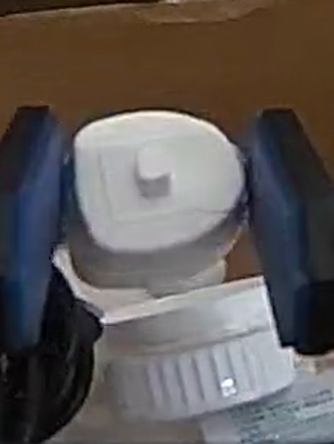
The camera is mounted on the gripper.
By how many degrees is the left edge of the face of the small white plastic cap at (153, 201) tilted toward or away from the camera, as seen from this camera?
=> 0°
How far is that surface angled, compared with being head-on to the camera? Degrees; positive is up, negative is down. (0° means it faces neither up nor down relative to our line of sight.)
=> 30
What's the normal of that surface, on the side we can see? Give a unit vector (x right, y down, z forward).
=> x=0.00, y=-0.48, z=-0.88
